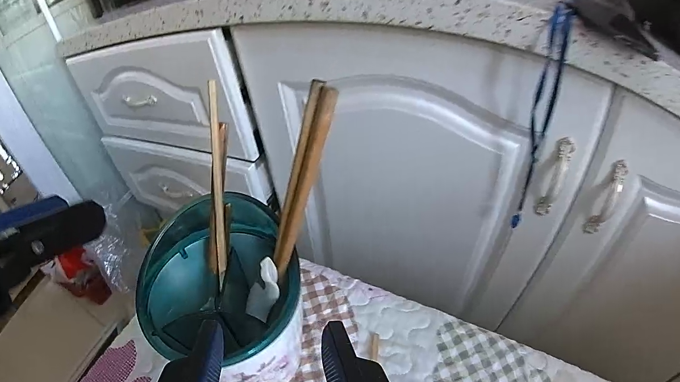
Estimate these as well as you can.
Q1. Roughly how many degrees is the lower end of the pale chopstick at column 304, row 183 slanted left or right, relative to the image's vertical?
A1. left by 16 deg

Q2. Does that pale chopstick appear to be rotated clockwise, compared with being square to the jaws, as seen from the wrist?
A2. yes

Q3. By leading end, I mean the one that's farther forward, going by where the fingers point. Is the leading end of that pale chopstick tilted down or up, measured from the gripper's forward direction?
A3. down

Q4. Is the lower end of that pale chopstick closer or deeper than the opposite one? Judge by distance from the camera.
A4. deeper

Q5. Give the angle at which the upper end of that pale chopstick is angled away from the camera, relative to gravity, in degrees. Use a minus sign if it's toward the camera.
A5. 8

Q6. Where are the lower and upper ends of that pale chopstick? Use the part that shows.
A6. column 276, row 279 and column 331, row 87

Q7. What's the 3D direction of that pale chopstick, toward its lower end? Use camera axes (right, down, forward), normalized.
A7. x=-0.30, y=0.82, z=0.48

